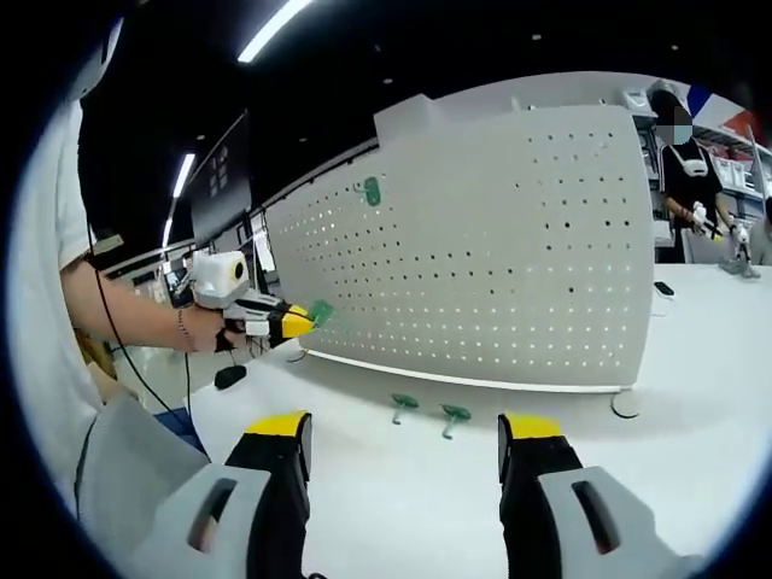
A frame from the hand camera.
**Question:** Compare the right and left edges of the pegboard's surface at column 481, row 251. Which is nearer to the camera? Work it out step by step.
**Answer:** Normal (right, down, forward): x=-0.57, y=0.30, z=-0.76
Result: right

